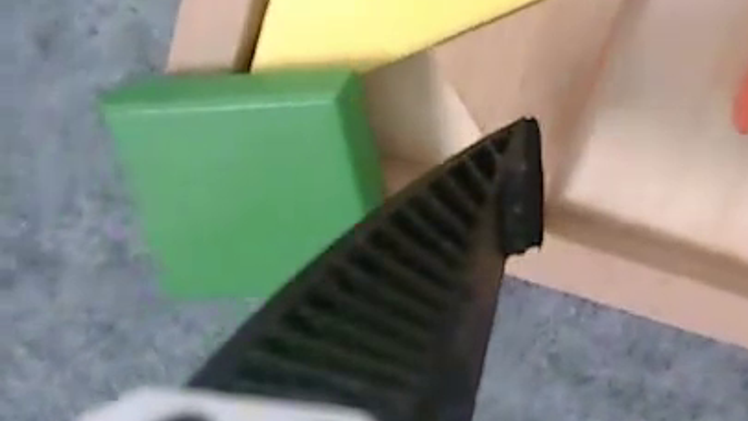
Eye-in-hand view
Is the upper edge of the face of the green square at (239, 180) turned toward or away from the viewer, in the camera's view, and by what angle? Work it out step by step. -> Normal (right, down, forward): x=-0.25, y=0.55, z=-0.80
Result: Toward by 34°
